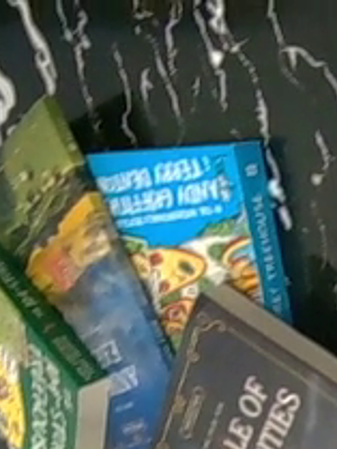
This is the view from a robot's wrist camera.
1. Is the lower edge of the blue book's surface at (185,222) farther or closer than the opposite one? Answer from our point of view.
Farther
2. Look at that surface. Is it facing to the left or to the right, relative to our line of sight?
Left
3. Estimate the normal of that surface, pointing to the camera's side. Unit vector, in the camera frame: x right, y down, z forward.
x=-0.71, y=0.22, z=-0.67
